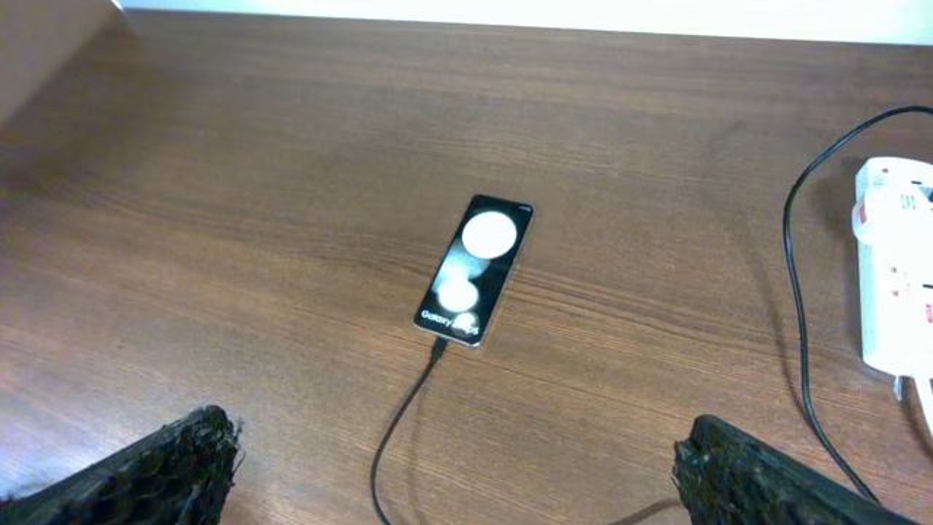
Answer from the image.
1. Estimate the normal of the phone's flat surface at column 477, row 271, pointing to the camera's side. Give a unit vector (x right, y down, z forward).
[-0.16, -0.50, -0.85]
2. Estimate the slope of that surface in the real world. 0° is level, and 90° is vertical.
0°
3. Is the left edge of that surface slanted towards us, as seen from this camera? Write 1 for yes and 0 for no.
0
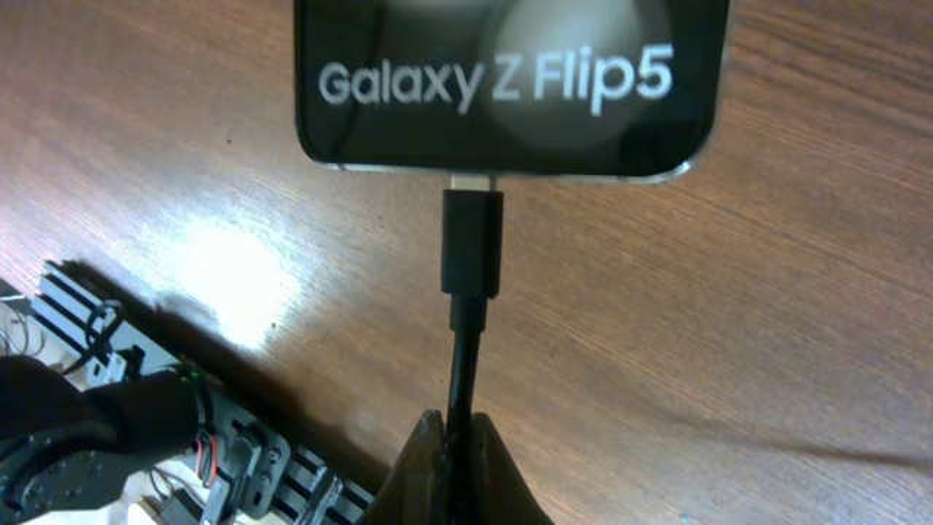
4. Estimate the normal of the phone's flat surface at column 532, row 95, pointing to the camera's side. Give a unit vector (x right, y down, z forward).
[-0.34, 0.17, -0.92]
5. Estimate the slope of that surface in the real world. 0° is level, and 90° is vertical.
10°
